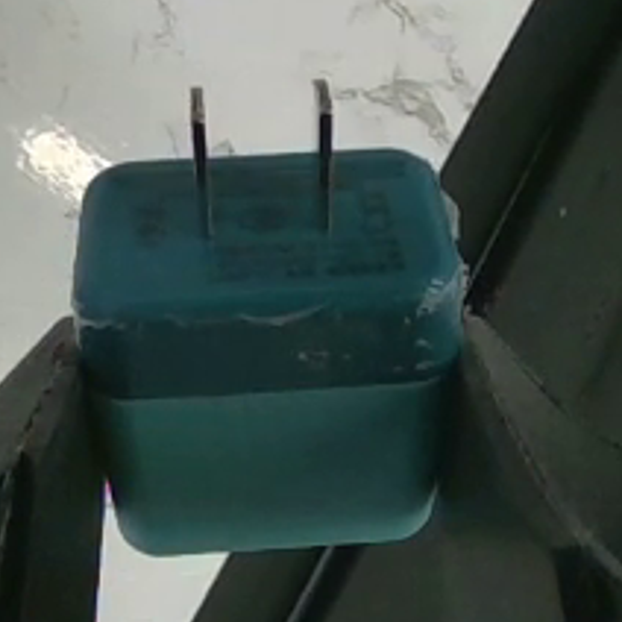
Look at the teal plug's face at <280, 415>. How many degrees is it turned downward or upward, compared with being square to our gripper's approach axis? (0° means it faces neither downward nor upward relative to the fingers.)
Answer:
upward by 20°
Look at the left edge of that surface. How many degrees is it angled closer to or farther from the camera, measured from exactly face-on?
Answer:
closer to the camera by 5°
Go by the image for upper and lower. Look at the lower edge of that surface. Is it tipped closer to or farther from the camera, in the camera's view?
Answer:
farther from the camera
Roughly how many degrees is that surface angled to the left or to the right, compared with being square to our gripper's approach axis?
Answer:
to the right by 4°
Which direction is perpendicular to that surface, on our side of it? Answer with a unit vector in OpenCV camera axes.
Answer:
[0.08, 0.59, -0.80]
